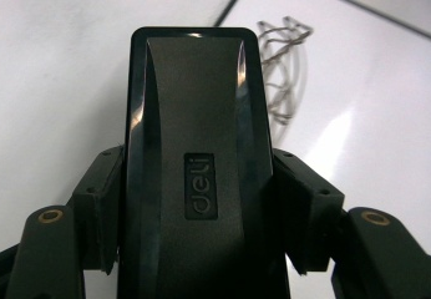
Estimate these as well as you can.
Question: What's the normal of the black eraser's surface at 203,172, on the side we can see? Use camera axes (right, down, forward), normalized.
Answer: x=0.19, y=-0.33, z=-0.92

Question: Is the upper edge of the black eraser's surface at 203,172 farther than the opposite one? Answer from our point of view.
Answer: yes

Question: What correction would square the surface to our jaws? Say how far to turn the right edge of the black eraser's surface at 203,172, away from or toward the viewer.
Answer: turn it toward the viewer by 2°

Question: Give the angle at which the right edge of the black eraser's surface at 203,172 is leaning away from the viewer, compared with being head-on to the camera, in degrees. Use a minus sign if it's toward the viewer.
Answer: 9

